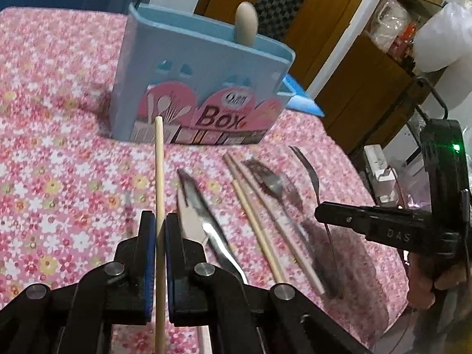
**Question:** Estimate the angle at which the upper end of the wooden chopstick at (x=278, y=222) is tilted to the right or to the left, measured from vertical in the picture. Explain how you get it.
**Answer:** Ends: upper (x=229, y=151); lower (x=322, y=295)
Result: to the left by 33 degrees

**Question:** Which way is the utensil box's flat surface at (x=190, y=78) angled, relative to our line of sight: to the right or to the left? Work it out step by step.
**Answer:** Normal (right, down, forward): (0.33, 0.79, -0.52)
Result: to the right

